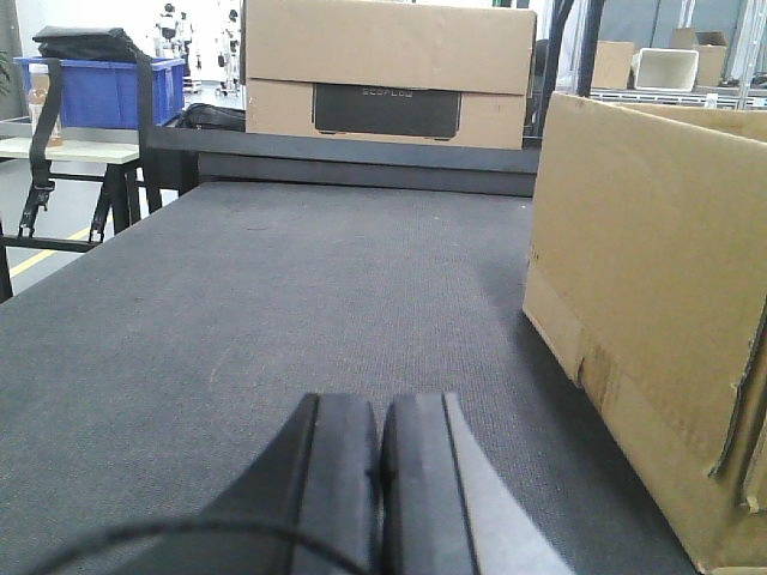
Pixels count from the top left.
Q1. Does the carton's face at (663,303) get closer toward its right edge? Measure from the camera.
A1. Yes

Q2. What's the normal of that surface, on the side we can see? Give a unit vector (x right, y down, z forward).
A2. [-1.00, 0.01, -0.06]

